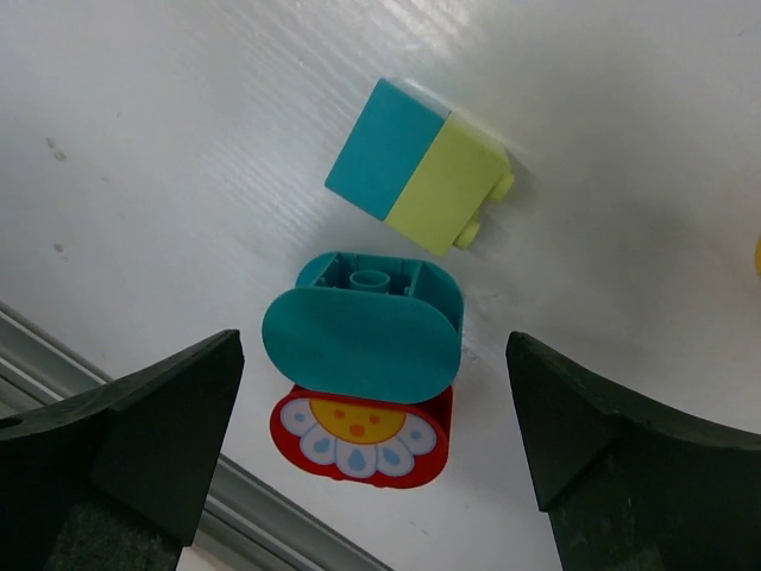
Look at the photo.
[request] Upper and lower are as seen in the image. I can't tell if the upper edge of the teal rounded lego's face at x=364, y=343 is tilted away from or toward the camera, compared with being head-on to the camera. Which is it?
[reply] Toward
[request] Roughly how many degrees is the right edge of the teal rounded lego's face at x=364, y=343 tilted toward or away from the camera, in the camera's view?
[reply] 14° toward
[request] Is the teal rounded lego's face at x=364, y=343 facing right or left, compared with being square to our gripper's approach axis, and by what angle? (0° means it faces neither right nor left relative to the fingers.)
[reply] 10° left
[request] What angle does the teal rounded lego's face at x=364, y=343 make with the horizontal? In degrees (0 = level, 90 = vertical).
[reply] 5°
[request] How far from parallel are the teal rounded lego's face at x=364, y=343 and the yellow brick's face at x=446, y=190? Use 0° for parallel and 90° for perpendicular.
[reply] 5°
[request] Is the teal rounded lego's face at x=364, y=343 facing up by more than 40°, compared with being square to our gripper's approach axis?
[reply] No
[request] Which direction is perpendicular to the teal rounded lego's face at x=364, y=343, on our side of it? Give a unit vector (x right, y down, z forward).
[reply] [-0.18, 0.33, -0.93]
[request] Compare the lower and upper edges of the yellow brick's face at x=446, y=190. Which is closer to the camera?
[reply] Upper
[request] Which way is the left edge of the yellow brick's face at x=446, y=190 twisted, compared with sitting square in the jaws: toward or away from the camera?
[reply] Away
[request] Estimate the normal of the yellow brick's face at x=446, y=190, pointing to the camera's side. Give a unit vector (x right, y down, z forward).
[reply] [-0.18, 0.40, -0.90]
